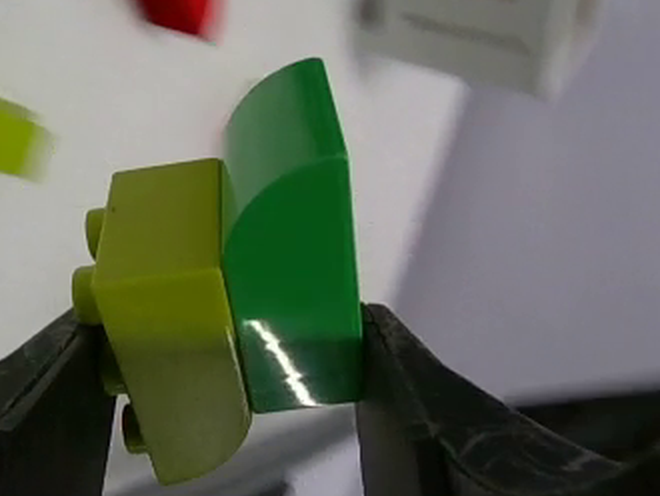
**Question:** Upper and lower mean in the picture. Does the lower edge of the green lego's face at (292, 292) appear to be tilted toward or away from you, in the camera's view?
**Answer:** Away.

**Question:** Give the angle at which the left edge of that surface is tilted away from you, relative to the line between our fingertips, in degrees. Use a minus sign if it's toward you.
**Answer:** -2

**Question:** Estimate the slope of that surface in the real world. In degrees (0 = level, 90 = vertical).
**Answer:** 55 degrees.

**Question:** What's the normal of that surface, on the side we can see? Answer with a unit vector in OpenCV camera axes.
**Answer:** [0.10, 0.57, -0.81]

